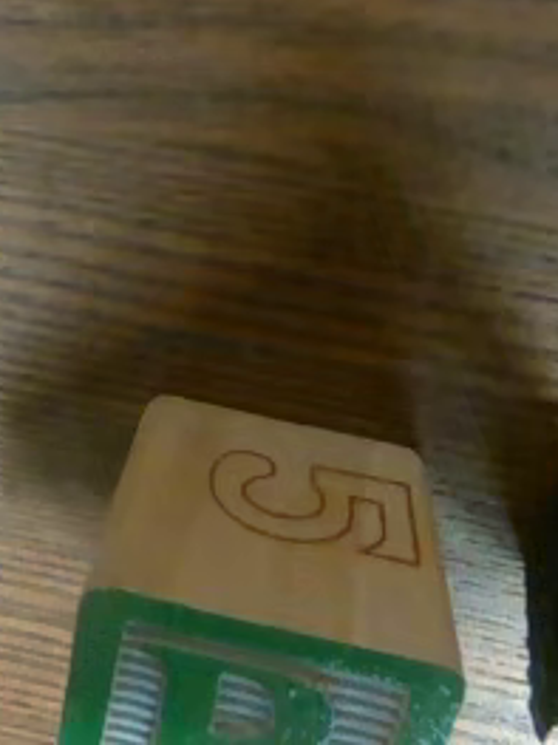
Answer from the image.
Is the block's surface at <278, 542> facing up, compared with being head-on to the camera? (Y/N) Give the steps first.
Normal (right, down, forward): (0.22, -0.86, -0.47)
Result: Y

